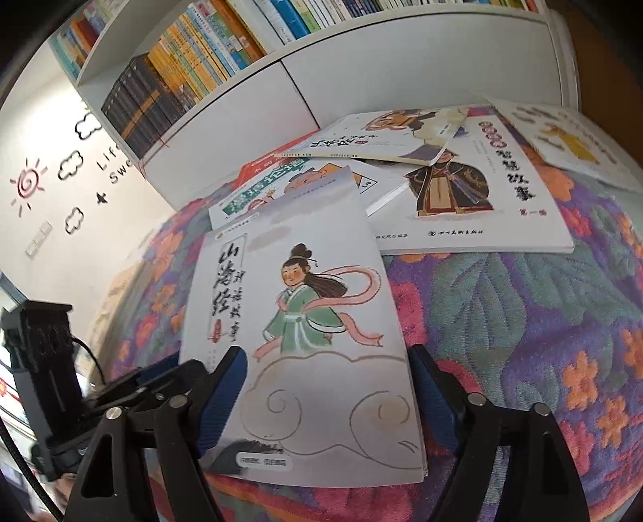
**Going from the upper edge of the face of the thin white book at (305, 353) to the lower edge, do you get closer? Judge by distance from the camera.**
yes

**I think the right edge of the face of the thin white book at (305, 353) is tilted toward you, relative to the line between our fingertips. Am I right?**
yes

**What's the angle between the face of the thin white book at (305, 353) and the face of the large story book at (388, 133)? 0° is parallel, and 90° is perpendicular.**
6 degrees

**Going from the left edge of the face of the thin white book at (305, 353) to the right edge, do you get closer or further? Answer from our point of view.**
closer

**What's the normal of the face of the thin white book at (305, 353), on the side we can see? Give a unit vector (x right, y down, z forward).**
x=-0.42, y=-0.56, z=-0.72

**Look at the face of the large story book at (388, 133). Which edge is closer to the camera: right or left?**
the right edge

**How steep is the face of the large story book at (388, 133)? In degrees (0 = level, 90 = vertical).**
3 degrees

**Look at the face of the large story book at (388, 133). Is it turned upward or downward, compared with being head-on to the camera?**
upward

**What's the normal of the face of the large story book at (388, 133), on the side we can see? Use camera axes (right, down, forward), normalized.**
x=-0.40, y=-0.64, z=-0.66

